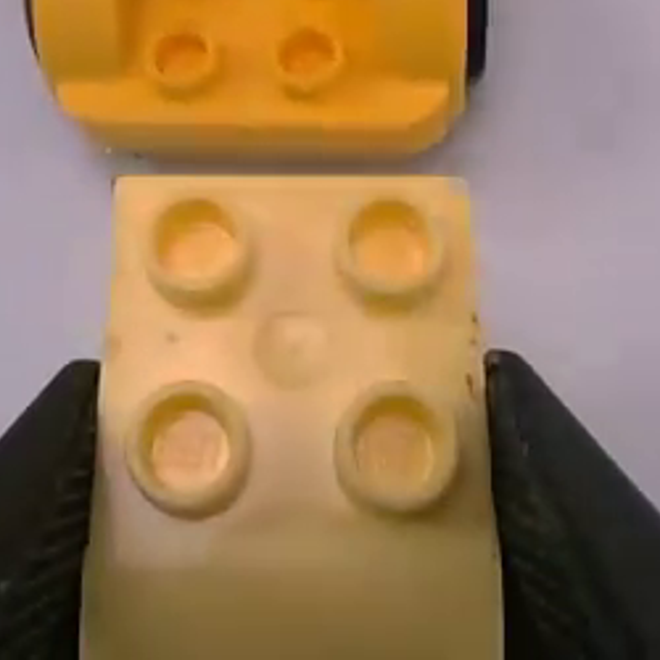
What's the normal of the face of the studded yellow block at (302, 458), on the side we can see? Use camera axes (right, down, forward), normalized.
[0.02, -0.20, -0.98]
